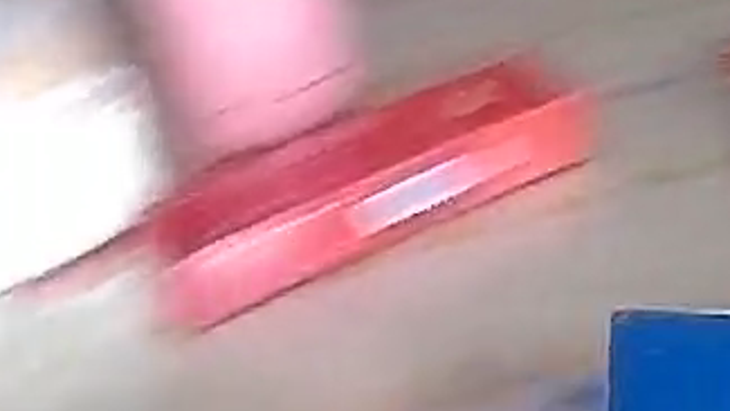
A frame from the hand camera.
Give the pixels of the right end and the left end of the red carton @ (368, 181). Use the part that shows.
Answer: (586, 92) and (153, 278)
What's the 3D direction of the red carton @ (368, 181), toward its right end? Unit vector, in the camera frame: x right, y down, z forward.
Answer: (0.90, -0.38, 0.24)
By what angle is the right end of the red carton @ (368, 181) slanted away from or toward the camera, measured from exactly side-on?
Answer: 15 degrees away
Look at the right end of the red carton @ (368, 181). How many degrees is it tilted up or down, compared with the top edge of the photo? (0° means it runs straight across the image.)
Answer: 23 degrees up
